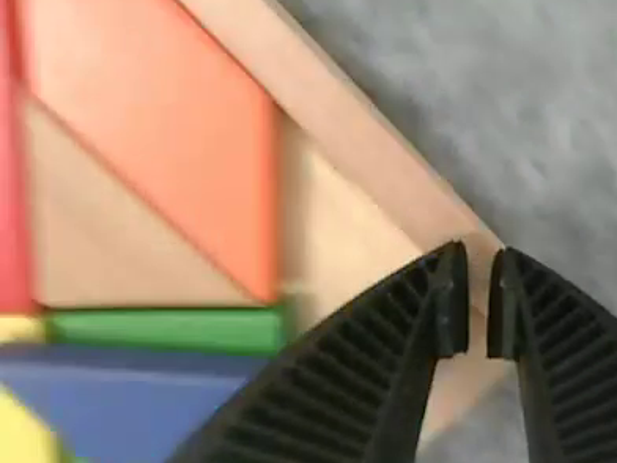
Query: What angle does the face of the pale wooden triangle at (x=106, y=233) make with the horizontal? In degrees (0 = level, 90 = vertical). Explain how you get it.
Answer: Normal (right, down, forward): (-0.09, 0.32, -0.94)
Up: (-0.10, 0.32, -0.94)
Result: 1°
